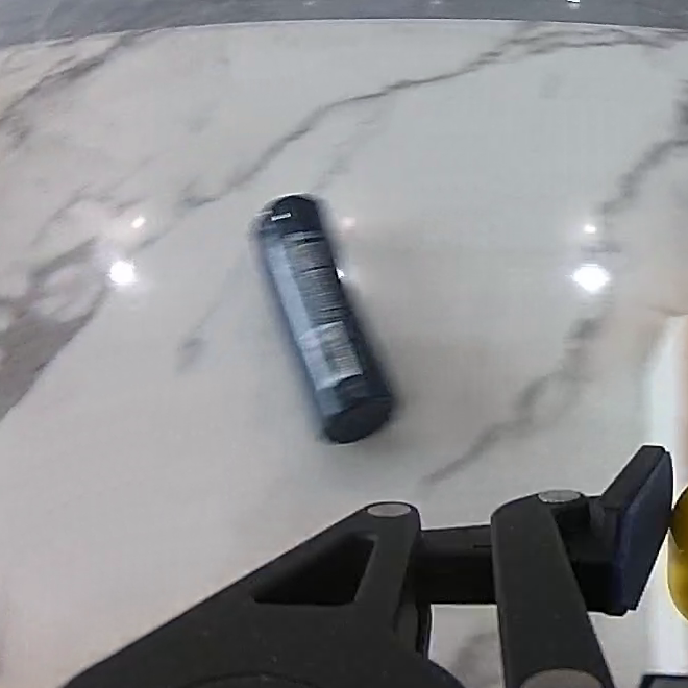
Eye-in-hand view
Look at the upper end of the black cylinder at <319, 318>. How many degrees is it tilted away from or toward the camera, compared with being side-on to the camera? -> 39° away from the camera
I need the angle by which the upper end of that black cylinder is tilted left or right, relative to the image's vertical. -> 20° left
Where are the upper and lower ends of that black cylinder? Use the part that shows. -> <279, 199> and <367, 435>
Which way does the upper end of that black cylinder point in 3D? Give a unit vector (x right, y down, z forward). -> x=-0.32, y=-0.75, z=0.58
